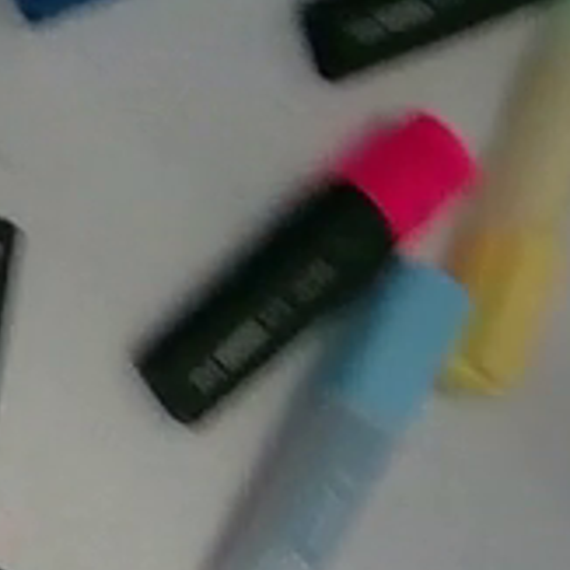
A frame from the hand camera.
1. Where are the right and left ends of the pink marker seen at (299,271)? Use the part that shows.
(452,130) and (158,400)
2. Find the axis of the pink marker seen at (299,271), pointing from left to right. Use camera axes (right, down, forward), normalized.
(0.61, -0.62, 0.50)
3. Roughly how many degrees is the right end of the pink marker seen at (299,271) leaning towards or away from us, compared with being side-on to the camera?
31 degrees away.
